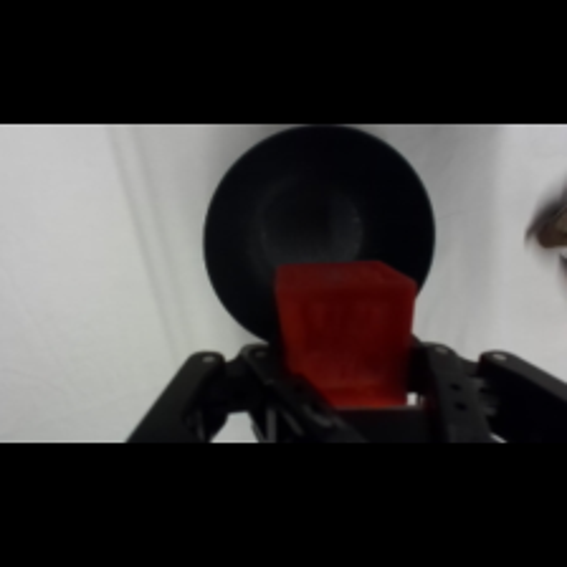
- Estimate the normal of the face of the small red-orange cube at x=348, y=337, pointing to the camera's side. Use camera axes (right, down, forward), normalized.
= x=0.01, y=0.19, z=-0.98
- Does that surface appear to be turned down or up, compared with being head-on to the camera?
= down
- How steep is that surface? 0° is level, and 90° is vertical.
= 6°
